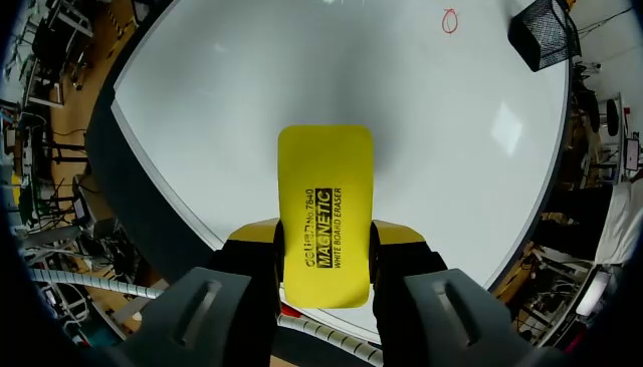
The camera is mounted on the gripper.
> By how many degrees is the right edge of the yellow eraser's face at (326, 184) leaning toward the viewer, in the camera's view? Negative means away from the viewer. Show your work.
Normal (right, down, forward): x=-0.01, y=0.01, z=-1.00
Result: -1
